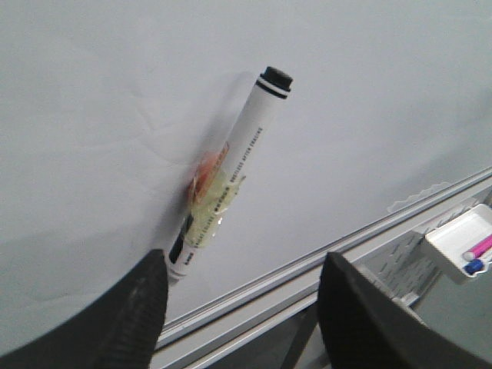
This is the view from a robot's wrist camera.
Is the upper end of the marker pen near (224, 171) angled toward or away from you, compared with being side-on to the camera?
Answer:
Toward me.
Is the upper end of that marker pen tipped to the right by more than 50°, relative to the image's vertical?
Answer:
No.
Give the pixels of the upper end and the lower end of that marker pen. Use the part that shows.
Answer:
(278, 69) and (169, 275)
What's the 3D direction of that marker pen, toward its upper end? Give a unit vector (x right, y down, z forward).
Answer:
x=0.44, y=-0.77, z=-0.46
